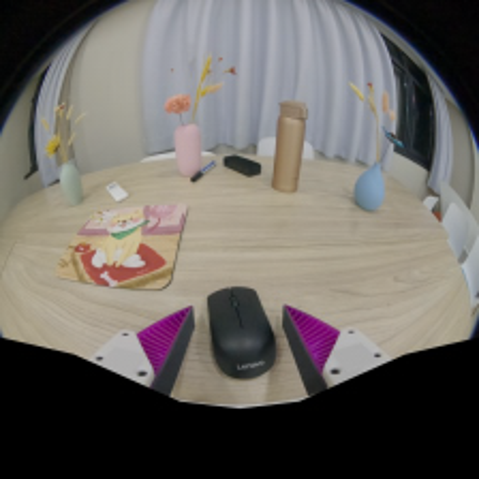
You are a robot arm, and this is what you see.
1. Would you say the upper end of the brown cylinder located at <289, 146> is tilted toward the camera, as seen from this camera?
yes
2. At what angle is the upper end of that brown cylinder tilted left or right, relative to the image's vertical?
7° right
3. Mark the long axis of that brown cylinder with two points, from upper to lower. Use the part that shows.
<294, 102> and <283, 191>
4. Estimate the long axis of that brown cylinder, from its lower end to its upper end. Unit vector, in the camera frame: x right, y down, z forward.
x=0.03, y=-0.76, z=-0.65
